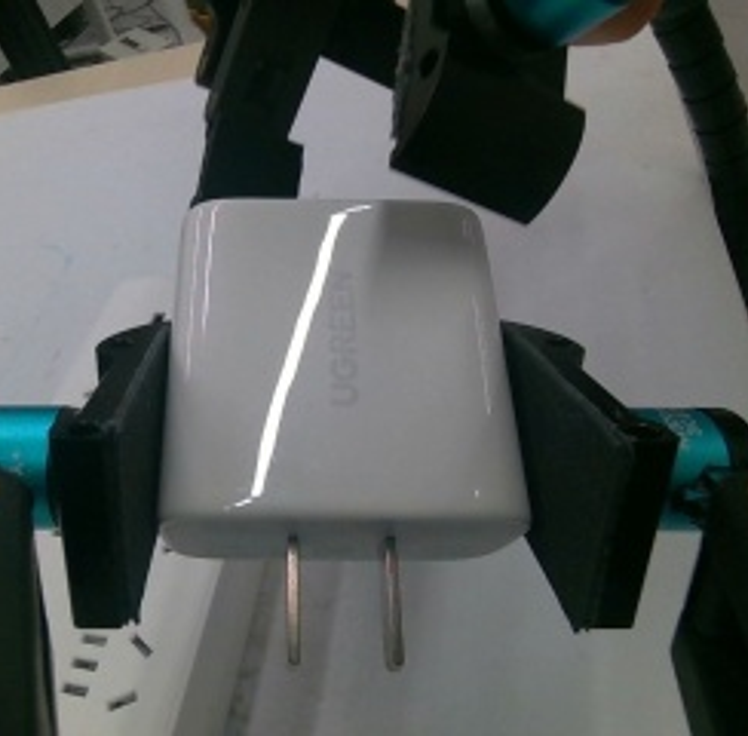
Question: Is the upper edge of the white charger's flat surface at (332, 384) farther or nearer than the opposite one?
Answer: farther

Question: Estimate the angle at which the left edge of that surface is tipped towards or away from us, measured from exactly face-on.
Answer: towards by 4 degrees

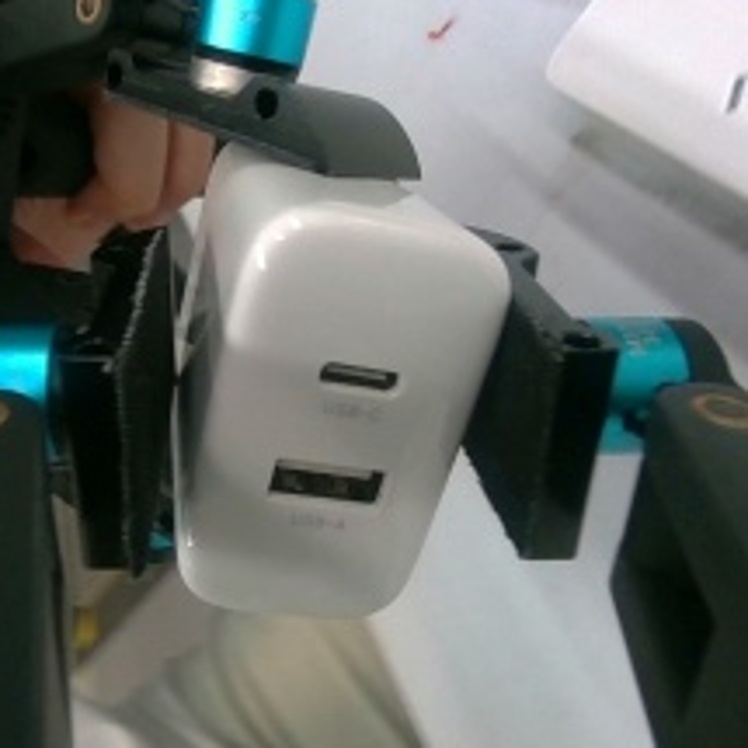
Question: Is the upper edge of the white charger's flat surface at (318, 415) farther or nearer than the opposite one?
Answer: nearer

